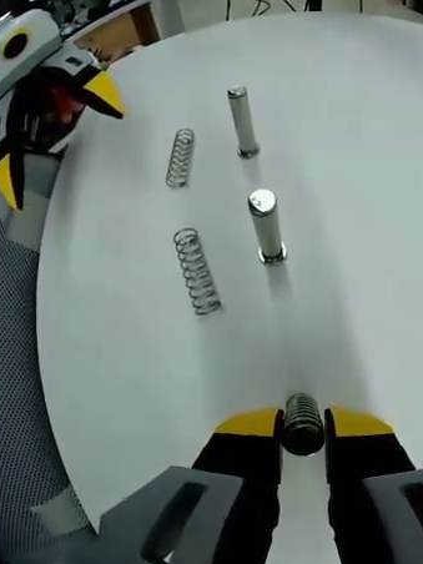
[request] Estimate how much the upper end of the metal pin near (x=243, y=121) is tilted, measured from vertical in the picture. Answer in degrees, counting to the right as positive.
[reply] -11
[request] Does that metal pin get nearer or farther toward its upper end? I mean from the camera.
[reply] Nearer
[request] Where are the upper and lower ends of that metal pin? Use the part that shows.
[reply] (x=236, y=86) and (x=250, y=157)
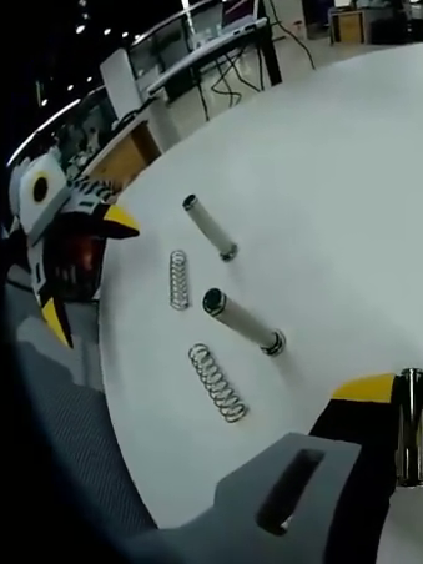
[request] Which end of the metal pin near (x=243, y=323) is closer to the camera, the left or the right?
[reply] The left end
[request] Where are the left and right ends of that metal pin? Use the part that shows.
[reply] (x=204, y=295) and (x=284, y=349)
